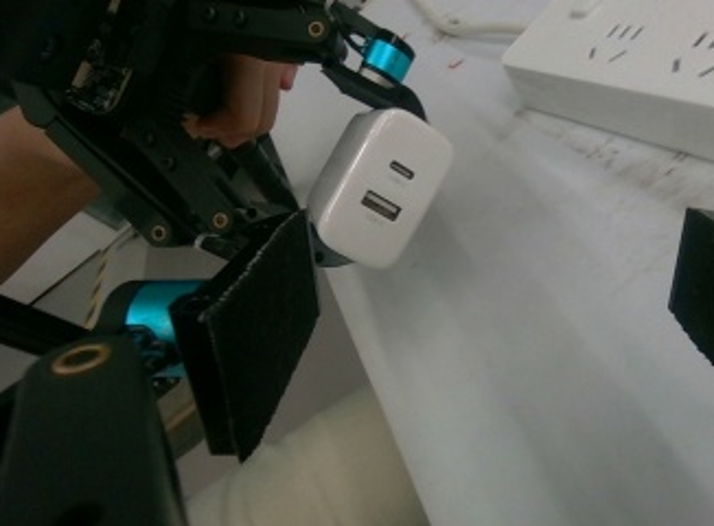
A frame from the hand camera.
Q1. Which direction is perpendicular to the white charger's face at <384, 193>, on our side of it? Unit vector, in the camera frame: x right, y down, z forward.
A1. x=0.16, y=0.26, z=-0.95

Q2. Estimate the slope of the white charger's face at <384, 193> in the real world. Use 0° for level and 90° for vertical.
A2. 71 degrees

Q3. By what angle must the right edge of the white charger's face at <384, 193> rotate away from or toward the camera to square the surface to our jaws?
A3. turn it toward the camera by 20 degrees

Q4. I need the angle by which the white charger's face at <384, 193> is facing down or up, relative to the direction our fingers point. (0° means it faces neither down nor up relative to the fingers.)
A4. up by 2 degrees

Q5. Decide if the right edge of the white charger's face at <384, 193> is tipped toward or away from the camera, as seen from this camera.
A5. away from the camera

